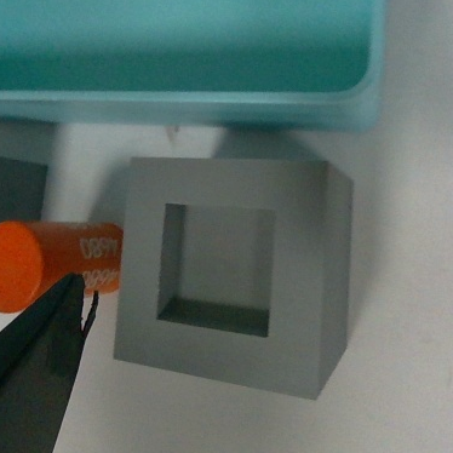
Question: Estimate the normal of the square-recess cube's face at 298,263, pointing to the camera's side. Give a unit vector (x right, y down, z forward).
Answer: (-0.36, -0.04, -0.93)

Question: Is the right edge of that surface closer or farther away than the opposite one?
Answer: Closer

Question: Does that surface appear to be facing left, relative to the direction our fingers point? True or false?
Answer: True

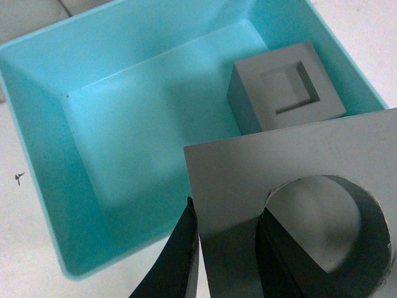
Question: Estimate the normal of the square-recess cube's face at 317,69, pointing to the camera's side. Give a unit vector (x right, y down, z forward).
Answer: (-0.05, -0.25, -0.97)

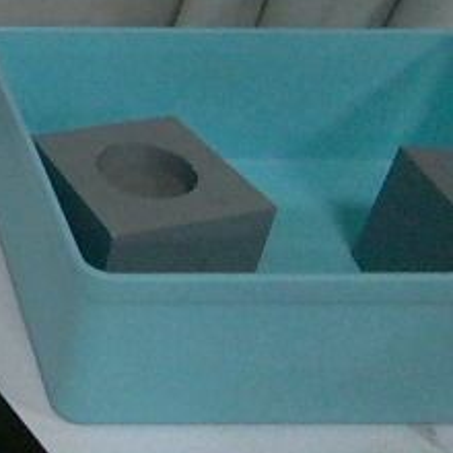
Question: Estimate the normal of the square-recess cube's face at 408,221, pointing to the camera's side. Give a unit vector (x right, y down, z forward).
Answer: (-0.92, -0.02, -0.40)

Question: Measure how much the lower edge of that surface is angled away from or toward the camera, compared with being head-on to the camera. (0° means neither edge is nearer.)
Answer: 2 deg toward the camera

